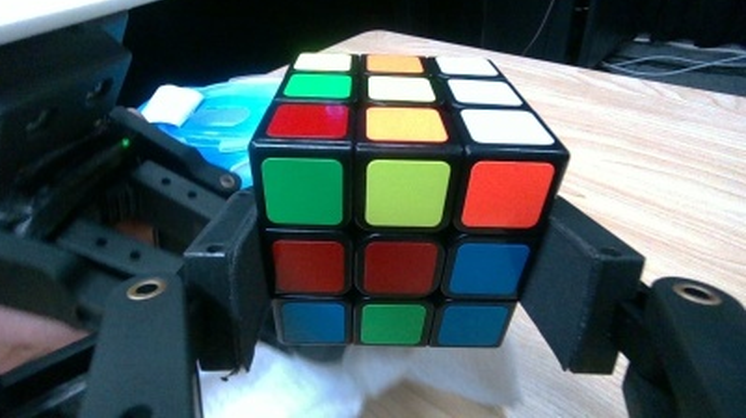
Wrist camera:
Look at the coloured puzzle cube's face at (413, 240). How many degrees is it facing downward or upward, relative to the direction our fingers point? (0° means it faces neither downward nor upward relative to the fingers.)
13 degrees down
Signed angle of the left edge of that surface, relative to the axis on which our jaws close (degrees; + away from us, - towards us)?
1
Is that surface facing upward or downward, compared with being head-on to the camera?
Down
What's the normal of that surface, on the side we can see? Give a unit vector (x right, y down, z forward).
x=0.03, y=0.54, z=-0.84
